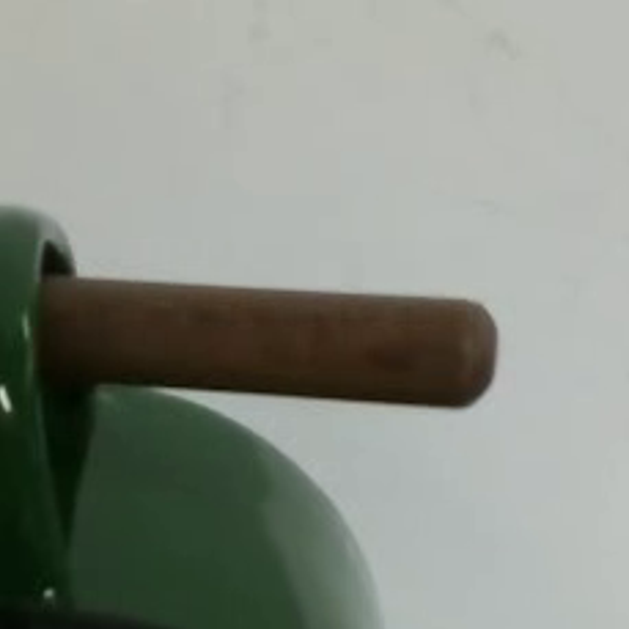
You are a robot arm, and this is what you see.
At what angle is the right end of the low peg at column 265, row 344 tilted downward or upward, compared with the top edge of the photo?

4 degrees downward

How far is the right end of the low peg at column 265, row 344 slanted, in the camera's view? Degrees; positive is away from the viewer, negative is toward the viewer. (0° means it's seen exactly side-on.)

-8

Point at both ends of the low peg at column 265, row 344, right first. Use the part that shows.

column 495, row 358 and column 41, row 330

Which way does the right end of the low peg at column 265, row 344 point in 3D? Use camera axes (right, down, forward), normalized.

[0.99, 0.07, -0.11]

